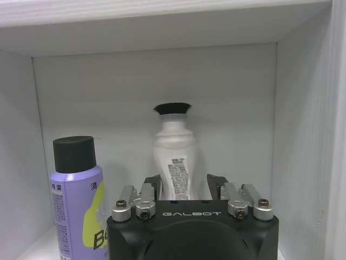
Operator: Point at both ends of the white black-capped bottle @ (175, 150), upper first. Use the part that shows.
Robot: (172, 102) and (178, 200)
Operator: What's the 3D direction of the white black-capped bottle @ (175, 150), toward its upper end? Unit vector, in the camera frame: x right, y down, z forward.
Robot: x=-0.07, y=-0.99, z=0.11
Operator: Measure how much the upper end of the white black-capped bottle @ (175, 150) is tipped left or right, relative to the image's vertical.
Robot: 4° left.
